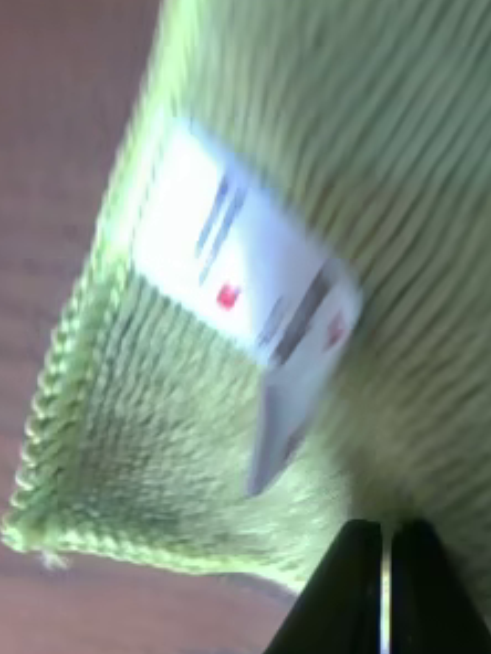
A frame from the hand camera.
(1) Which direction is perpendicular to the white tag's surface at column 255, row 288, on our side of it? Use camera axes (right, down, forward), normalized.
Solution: x=-0.38, y=0.38, z=-0.84
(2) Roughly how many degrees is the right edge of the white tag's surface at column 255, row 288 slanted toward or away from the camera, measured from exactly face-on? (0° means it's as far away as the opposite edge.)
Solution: Toward by 23 degrees
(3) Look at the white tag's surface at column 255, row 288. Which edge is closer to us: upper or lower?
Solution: Upper
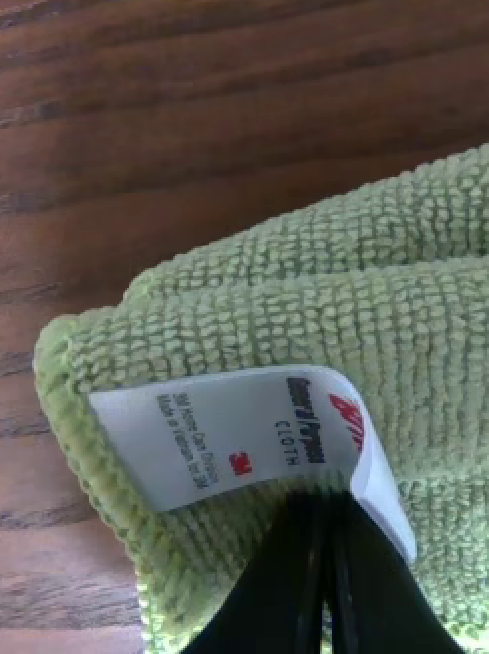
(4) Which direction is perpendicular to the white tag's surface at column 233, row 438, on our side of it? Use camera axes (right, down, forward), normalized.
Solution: x=-0.05, y=0.57, z=-0.82
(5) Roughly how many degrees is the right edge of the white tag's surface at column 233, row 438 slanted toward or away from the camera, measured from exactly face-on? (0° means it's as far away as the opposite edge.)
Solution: Toward by 4 degrees
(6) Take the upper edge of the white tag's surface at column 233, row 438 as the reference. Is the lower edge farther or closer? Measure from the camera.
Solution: Farther
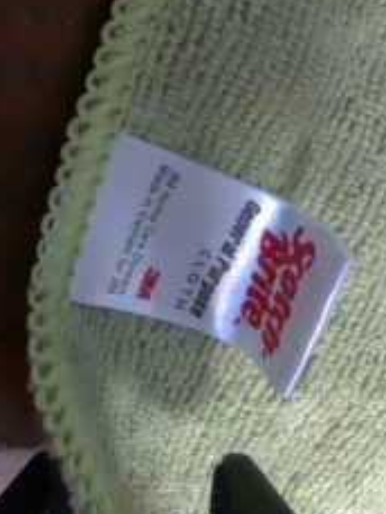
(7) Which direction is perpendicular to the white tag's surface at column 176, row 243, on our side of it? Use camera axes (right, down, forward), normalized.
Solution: x=0.38, y=0.34, z=-0.86
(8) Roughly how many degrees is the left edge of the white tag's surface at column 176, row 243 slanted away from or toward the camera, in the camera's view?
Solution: Toward by 22 degrees
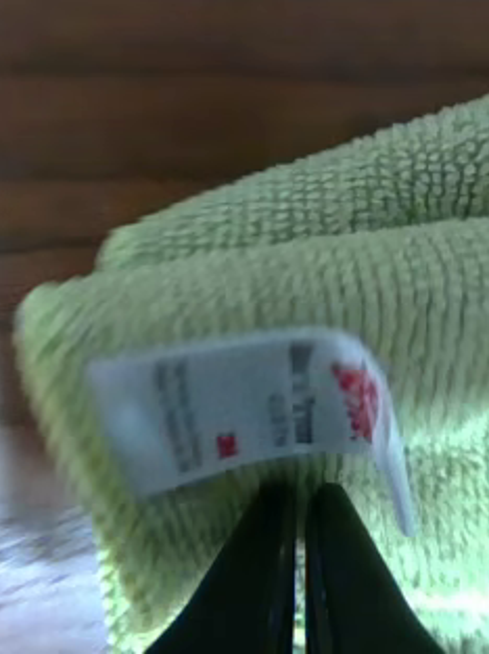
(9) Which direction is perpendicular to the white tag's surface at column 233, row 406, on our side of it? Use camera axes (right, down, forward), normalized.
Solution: x=0.02, y=0.47, z=-0.88
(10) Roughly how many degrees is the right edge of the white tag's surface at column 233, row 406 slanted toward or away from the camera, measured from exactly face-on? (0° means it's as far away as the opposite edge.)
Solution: Away by 1 degree
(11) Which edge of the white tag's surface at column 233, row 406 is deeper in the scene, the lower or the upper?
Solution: Lower
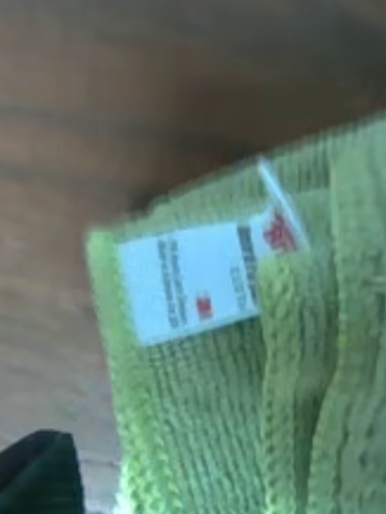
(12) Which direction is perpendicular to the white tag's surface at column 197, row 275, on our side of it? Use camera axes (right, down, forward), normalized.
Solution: x=-0.25, y=-0.03, z=-0.97
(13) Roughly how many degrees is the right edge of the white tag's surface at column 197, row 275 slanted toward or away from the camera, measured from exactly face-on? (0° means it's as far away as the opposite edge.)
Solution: Toward by 14 degrees
